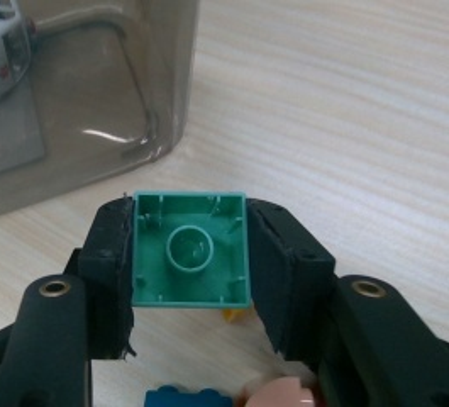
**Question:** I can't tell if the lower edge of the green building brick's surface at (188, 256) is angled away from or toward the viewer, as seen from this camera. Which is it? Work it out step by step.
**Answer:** Normal (right, down, forward): x=0.07, y=-0.38, z=-0.92
Result: toward

